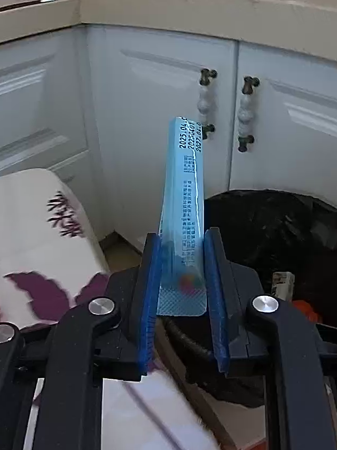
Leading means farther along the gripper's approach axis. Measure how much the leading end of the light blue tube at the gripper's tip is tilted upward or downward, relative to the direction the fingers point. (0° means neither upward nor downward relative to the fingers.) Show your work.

Ends: upper (184,117); lower (180,315)
Axis, lower to upper (right, down, forward): (0.04, -0.93, 0.37)
Fingers: (0.03, -0.45, 0.90)
Result: upward by 42°

